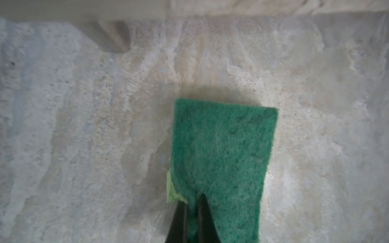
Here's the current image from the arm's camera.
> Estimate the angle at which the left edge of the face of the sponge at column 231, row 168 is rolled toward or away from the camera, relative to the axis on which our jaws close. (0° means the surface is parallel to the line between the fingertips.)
7° toward.
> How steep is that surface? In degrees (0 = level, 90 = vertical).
3°.
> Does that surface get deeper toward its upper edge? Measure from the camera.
No.
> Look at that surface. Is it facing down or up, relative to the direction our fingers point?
Up.
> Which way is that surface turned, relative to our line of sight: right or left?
Right.
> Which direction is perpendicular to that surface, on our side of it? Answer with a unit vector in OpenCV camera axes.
[0.15, 0.12, -0.98]
